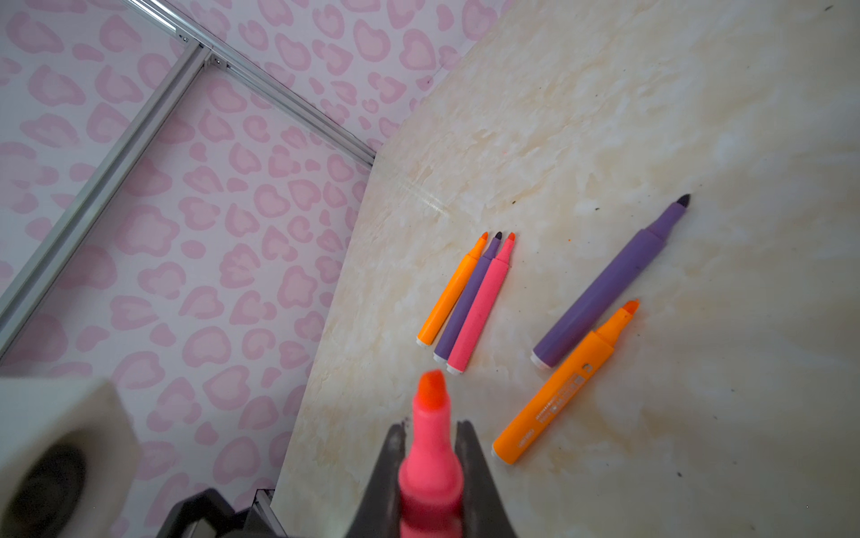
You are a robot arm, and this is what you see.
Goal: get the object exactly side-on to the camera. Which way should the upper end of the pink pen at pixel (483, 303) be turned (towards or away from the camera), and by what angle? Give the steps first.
Ends: upper (514, 233); lower (452, 373)
Axis, lower to upper (right, down, forward): x=0.44, y=-0.90, z=0.05
Result: Turn it 2° towards the camera.
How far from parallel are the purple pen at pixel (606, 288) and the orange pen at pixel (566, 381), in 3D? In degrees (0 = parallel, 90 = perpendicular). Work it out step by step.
Ends: lower (537, 366); upper (689, 194)
Axis, upper to lower (right, down, forward): x=-0.57, y=0.78, z=0.26
Other ends: upper (637, 301); lower (498, 459)
Other axis, lower to upper: x=0.56, y=-0.80, z=-0.22
Result: 3°.
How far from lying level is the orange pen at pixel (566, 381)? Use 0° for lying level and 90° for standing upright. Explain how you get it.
Ends: upper (637, 301); lower (498, 459)
Axis, lower to upper (right, down, forward): x=0.56, y=-0.80, z=-0.22
Up: x=-0.76, y=-0.38, z=-0.52
Result: 1°.
